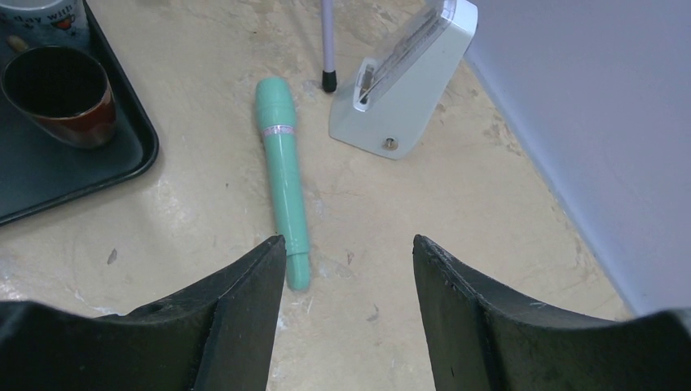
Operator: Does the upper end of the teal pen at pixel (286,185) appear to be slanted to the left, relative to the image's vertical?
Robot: Yes.
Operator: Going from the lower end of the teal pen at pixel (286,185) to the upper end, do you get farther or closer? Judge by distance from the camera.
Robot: Farther.
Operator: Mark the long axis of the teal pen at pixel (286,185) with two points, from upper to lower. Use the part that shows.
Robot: (269,77) and (302,289)
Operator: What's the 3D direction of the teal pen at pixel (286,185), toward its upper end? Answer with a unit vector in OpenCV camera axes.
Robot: [-0.17, -0.97, 0.18]
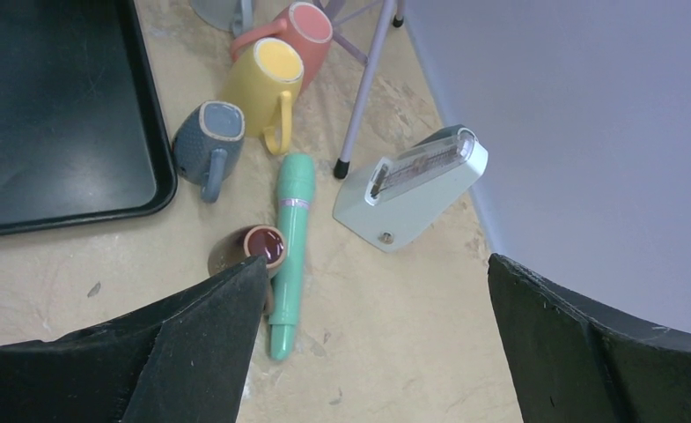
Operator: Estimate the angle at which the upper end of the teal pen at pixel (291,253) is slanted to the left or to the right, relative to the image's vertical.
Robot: Right by 4 deg.
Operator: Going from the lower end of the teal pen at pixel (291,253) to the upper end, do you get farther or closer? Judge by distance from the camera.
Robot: Farther.
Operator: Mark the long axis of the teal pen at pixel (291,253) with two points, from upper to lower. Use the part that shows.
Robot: (298,153) and (284,360)
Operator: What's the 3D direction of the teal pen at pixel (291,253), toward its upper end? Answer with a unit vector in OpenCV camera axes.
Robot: [0.03, -0.95, 0.30]
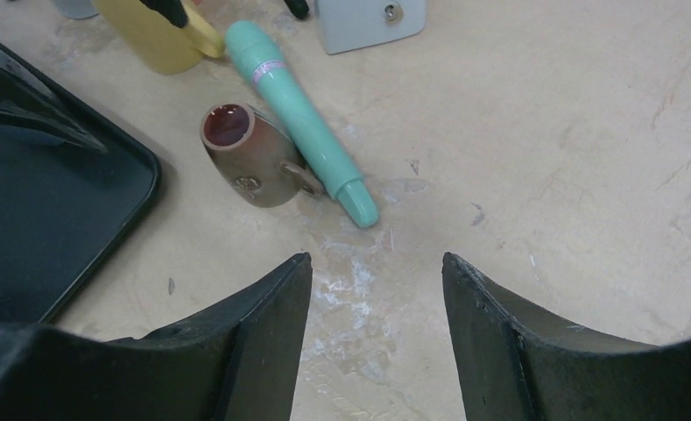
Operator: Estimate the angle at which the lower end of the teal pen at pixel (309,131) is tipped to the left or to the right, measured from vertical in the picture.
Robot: Right by 34 deg.
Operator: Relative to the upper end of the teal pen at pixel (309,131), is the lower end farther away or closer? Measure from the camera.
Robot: Closer.
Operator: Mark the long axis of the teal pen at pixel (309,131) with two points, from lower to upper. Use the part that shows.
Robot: (373,224) and (234,23)
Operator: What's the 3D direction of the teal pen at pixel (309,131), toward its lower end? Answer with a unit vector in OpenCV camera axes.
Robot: [0.53, 0.79, -0.29]
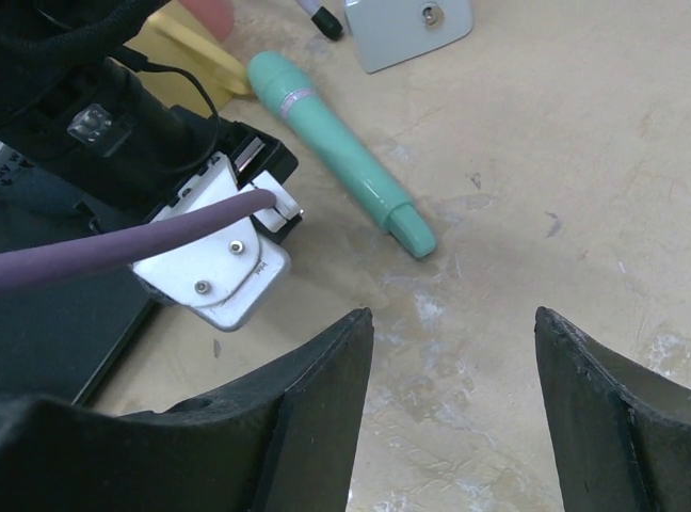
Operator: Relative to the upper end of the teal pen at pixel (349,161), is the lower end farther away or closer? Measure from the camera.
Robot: Closer.
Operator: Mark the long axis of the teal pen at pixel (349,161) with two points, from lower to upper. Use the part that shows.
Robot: (432,251) and (253,58)
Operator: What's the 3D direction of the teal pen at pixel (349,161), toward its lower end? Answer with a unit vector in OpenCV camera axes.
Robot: [0.57, 0.69, -0.44]
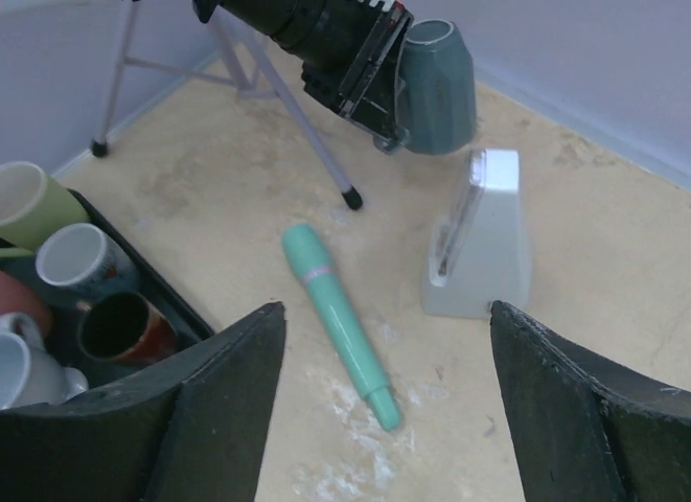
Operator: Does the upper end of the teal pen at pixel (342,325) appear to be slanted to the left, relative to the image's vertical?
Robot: Yes.
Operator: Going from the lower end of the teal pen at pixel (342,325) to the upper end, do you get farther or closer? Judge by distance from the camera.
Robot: Farther.
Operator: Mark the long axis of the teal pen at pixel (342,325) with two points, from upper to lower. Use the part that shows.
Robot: (292,226) and (395,428)
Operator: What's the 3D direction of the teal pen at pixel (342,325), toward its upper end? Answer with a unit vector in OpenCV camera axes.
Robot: [-0.43, -0.80, 0.42]
